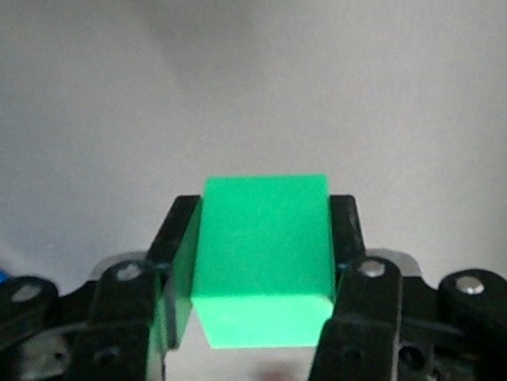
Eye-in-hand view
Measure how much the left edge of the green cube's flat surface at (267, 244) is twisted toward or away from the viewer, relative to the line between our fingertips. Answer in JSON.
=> {"direction": "away", "degrees": 1}
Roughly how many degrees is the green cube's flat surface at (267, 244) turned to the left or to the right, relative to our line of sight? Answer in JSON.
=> {"direction": "left", "degrees": 5}
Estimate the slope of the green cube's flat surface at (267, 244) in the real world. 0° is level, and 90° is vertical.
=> 85 deg
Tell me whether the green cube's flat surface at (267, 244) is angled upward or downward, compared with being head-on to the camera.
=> up
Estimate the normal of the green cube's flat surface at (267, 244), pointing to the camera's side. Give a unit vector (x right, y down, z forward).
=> [-0.10, -0.52, -0.85]
